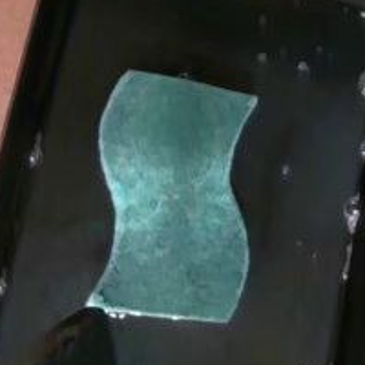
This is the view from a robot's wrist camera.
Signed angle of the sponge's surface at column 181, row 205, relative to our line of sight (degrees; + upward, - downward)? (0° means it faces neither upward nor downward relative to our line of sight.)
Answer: -2
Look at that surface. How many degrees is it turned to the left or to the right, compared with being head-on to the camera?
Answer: Right by 3°.
